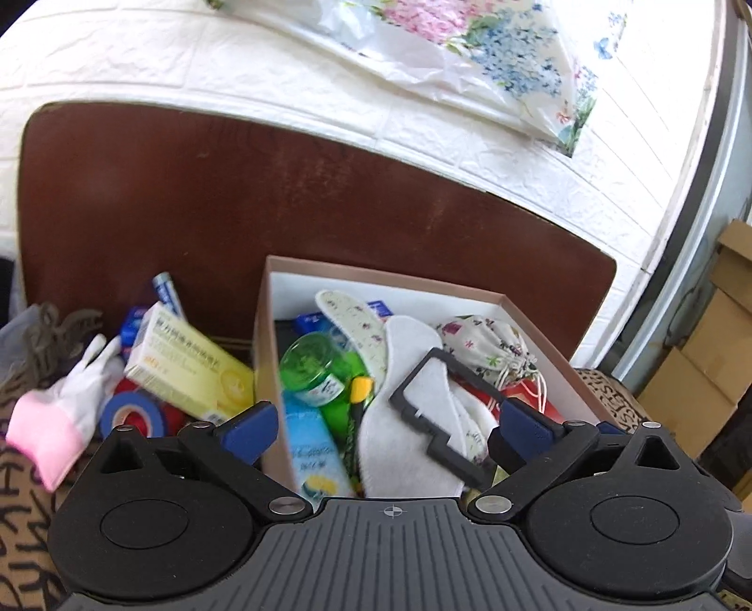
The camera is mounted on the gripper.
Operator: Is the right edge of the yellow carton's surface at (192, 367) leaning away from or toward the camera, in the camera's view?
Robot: Away
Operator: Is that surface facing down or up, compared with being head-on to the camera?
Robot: Up
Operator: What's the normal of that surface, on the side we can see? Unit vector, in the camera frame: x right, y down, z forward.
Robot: x=0.86, y=-0.48, z=-0.19
